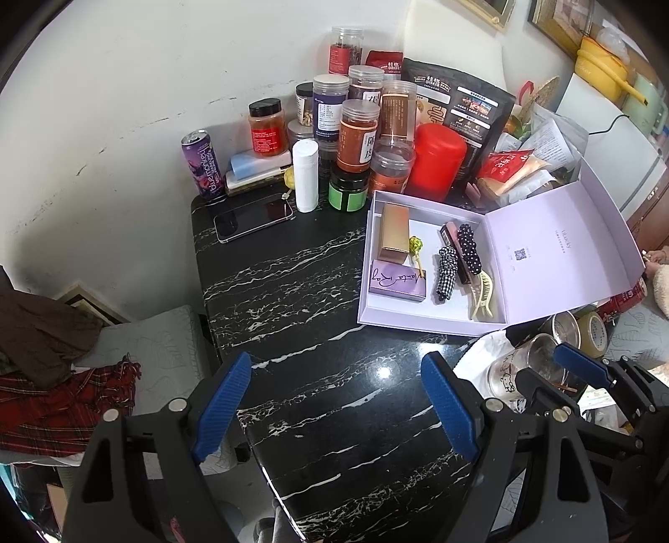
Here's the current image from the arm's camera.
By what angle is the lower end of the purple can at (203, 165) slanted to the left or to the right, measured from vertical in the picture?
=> right by 19 degrees
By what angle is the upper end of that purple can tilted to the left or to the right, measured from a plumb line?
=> 0 degrees
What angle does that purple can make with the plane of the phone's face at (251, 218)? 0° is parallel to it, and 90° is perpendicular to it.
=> 87 degrees
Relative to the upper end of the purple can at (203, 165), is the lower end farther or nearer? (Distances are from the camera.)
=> farther
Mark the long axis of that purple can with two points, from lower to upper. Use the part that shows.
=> (215, 198) and (192, 132)
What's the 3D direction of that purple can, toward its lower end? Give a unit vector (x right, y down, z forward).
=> x=-0.04, y=0.53, z=0.85
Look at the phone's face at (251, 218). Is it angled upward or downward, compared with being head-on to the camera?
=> up
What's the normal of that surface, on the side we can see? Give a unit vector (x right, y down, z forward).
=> x=0.06, y=-0.49, z=-0.87
